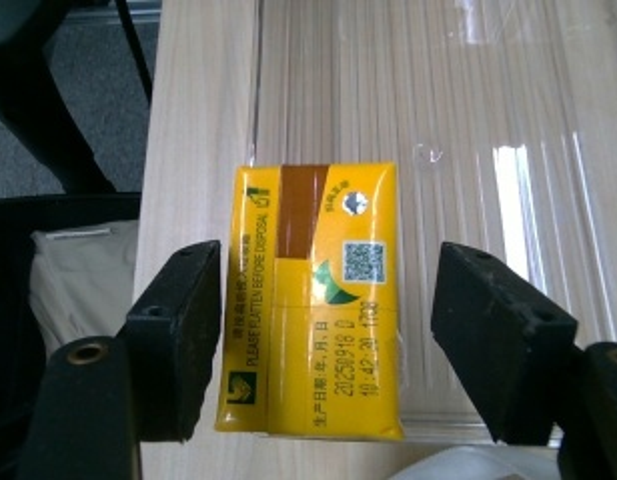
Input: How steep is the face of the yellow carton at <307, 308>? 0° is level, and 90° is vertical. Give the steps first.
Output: Normal (right, down, forward): [-0.08, -0.29, -0.95]
Up: [-0.06, -0.31, -0.95]
Result: 2 degrees
